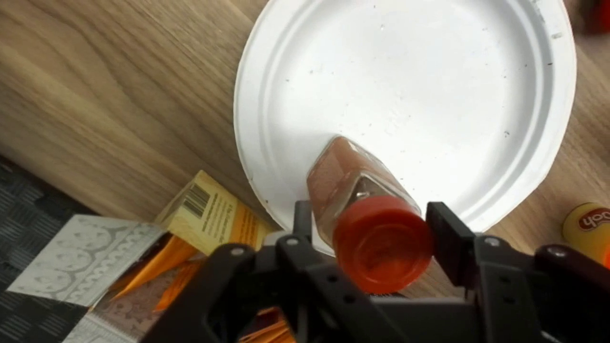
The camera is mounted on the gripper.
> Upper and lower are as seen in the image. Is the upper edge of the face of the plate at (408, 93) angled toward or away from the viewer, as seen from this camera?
Toward the viewer.
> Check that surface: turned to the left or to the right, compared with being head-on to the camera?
To the right.
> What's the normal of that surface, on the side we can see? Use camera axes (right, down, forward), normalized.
[0.07, 0.35, -0.93]
